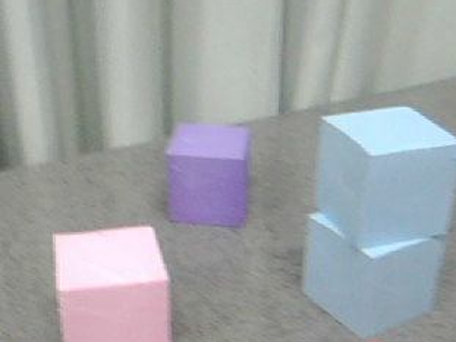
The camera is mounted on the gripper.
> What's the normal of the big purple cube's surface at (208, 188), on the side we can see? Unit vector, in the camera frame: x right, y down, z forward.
x=-0.14, y=0.44, z=-0.88
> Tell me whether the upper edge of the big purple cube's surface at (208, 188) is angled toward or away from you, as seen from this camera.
Toward me
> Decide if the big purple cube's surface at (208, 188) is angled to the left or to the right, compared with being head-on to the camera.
To the left
